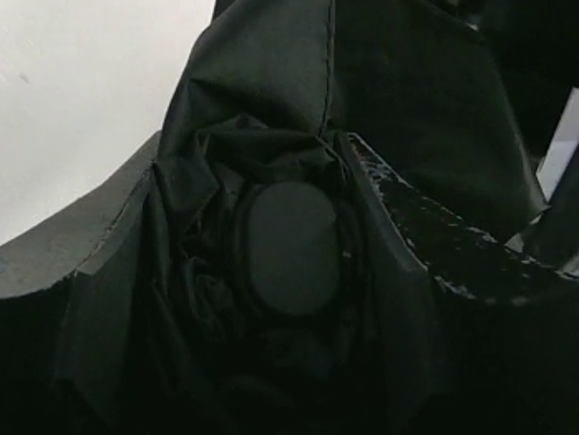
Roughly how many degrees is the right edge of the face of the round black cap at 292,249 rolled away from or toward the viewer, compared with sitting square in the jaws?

7° away from the viewer

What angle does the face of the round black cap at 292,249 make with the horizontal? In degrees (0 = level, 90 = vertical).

45°

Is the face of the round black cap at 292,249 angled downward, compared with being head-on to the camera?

No

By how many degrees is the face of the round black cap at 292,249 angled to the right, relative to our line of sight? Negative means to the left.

9

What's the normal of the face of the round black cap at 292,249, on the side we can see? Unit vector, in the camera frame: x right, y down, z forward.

x=0.15, y=-0.32, z=-0.93

